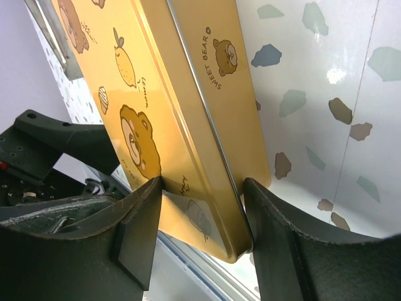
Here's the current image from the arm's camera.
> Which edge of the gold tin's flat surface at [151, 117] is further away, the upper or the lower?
lower
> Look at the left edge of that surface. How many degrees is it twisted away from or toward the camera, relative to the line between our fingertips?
away by 47°
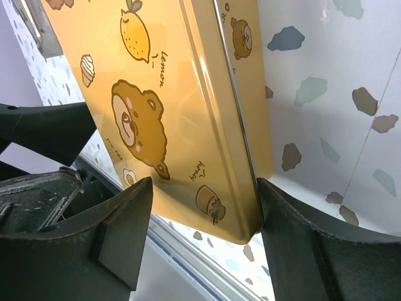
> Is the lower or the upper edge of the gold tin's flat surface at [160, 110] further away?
lower
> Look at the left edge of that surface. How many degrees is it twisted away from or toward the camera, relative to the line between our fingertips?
away by 39°
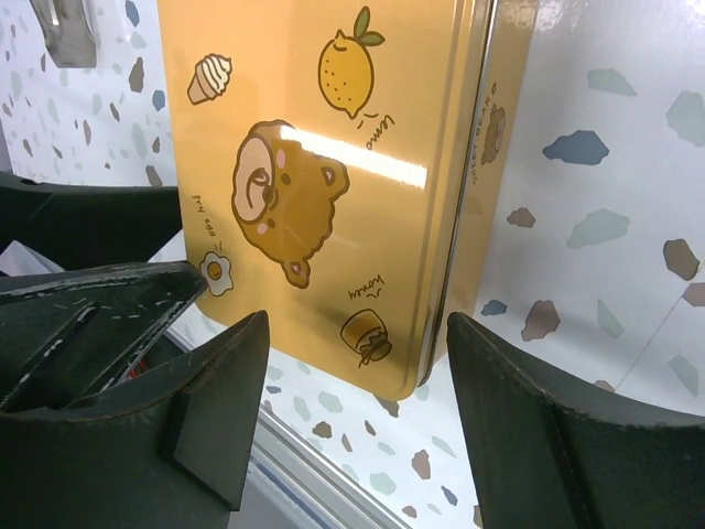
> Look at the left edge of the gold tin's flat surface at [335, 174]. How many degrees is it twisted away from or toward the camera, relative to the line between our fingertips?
away by 32°
